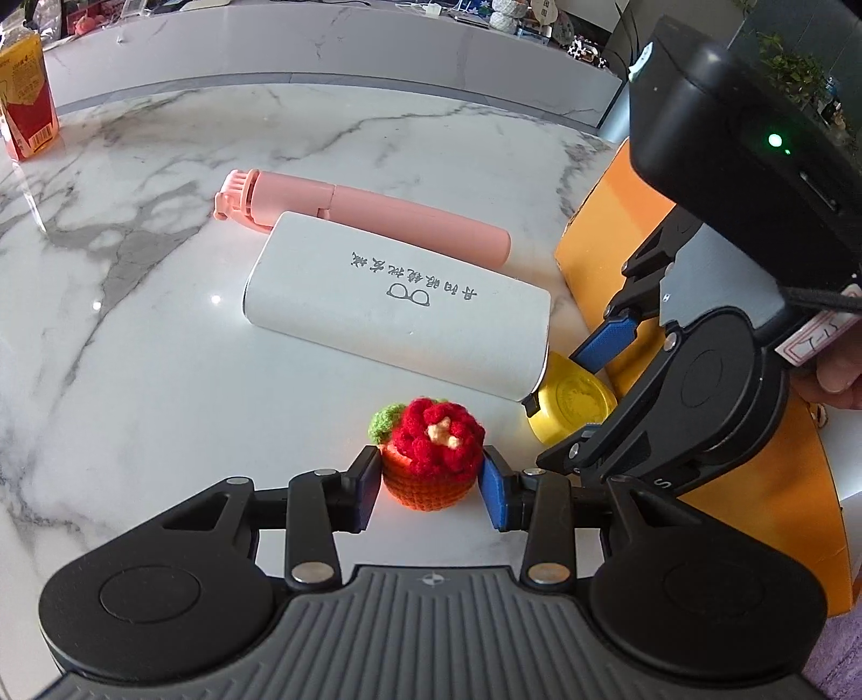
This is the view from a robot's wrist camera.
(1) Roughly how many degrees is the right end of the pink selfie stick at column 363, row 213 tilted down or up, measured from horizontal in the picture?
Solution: 12° down.
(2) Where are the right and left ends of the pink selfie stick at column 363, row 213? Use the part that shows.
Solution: column 509, row 251 and column 217, row 187
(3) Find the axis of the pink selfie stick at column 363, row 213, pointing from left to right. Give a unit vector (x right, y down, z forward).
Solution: [0.95, 0.18, 0.27]
